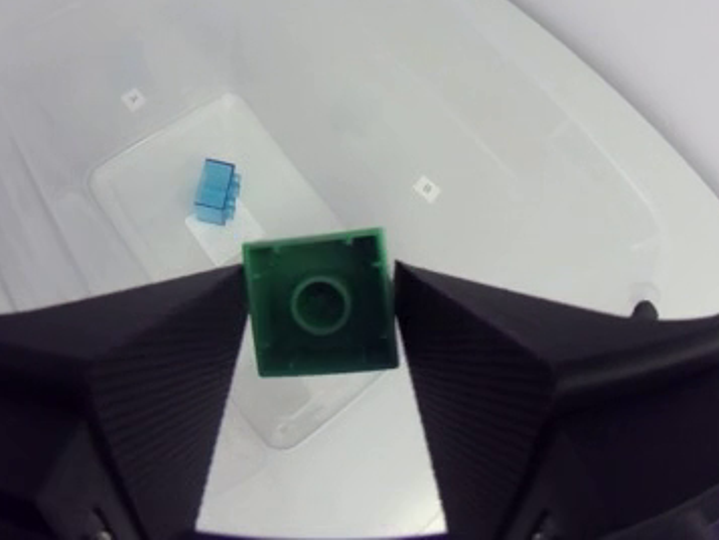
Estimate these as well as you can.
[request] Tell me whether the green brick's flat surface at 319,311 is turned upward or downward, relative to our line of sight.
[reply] Downward
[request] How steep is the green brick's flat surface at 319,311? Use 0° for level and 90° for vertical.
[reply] 27 deg
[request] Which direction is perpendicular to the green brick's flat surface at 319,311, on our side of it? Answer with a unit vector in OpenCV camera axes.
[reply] (0.05, 0.19, -0.98)
